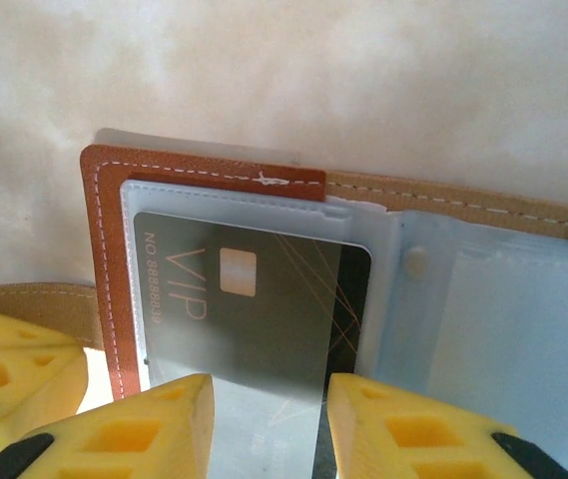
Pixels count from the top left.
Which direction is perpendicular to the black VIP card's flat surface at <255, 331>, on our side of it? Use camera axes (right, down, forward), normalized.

x=-0.26, y=0.34, z=-0.90

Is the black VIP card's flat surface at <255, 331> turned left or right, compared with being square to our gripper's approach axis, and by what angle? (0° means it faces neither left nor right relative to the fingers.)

Left by 17°

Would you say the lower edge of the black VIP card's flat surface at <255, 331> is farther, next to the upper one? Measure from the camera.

Yes

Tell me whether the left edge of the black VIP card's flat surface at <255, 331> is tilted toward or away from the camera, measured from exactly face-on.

Away from the camera

